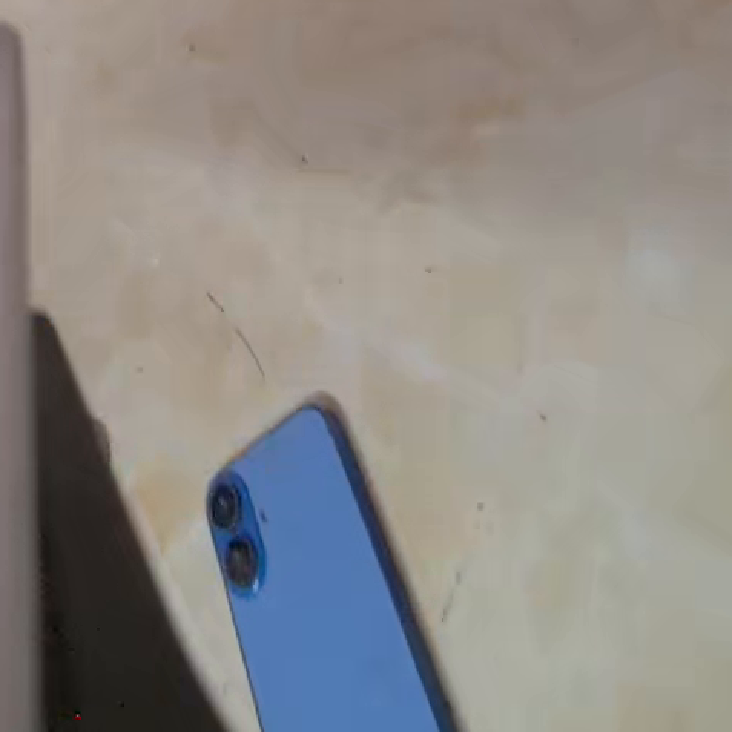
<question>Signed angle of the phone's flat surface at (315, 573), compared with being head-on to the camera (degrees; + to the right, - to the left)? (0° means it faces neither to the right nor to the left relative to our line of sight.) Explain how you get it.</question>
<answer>Normal (right, down, forward): x=-0.63, y=-0.17, z=-0.76
Result: -42</answer>
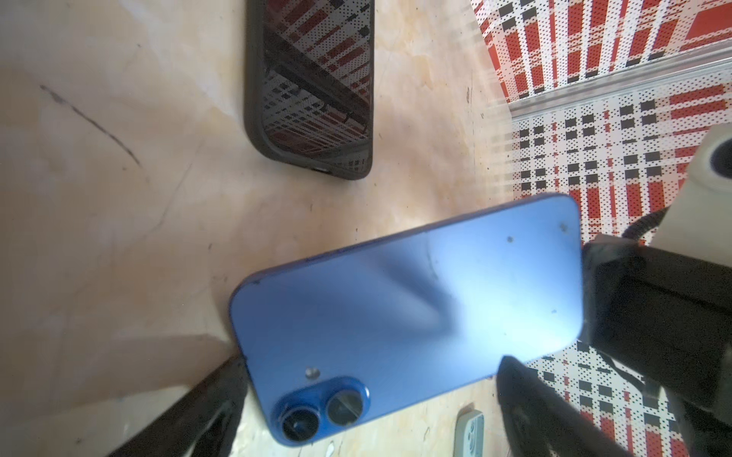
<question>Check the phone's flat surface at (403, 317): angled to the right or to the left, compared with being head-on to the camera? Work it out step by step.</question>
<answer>Normal (right, down, forward): x=0.17, y=0.19, z=-0.97
Result: to the right</answer>
